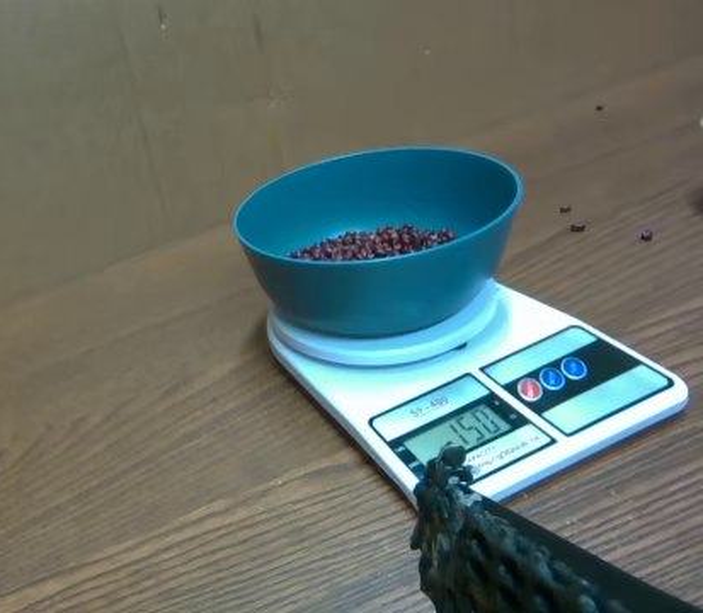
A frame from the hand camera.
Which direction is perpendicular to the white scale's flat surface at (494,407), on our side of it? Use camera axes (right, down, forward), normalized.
(-0.04, -0.79, -0.62)

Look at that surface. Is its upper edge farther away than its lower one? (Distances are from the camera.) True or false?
True

